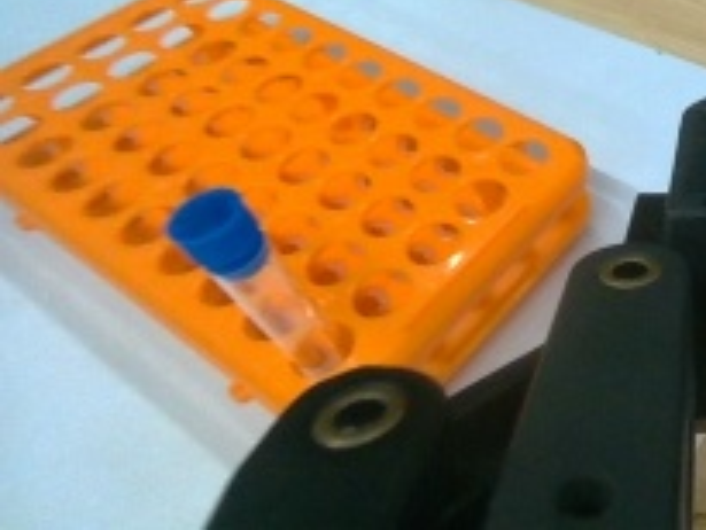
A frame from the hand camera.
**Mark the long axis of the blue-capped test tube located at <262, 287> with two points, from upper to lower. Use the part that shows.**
<190, 198> and <331, 372>

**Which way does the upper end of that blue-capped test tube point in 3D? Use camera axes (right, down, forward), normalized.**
(-0.32, -0.54, -0.78)

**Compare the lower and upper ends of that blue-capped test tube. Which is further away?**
Lower.

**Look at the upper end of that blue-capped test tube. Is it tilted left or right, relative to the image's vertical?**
Left.

